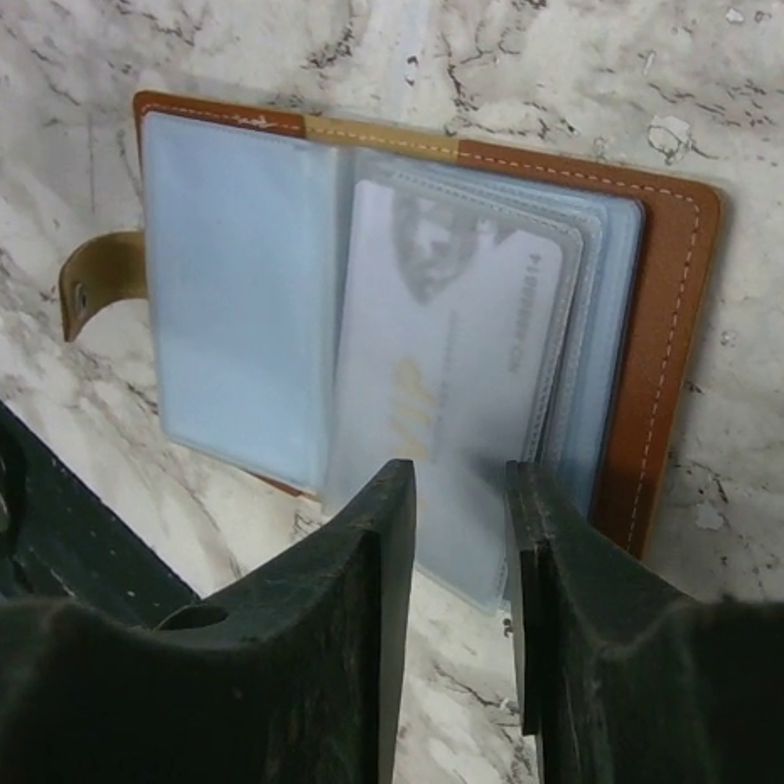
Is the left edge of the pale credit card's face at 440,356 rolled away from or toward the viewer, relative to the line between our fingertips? away
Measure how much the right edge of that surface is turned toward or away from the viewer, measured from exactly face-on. toward by 39 deg
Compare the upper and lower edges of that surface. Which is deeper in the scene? lower
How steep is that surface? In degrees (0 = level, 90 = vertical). 1 deg
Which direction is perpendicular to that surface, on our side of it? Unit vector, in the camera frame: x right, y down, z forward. (-0.66, 0.26, -0.71)
